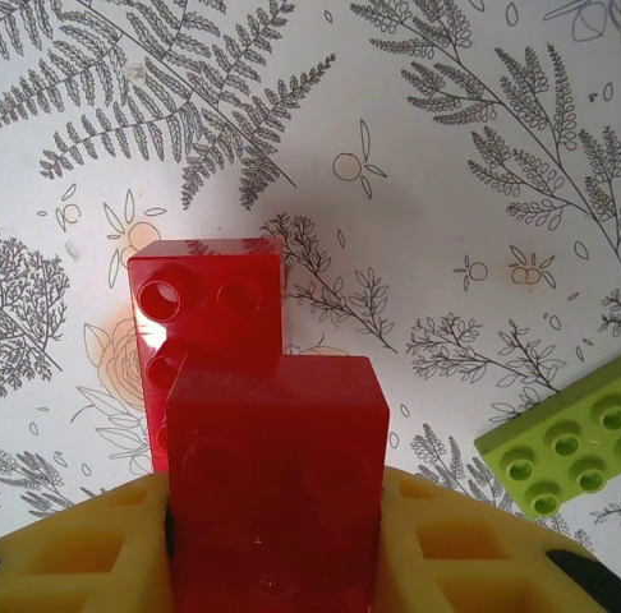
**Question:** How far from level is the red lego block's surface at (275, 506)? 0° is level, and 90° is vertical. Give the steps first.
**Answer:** Normal (right, down, forward): x=0.06, y=0.20, z=-0.98
Up: x=0.01, y=0.30, z=-0.95
Result: 7°

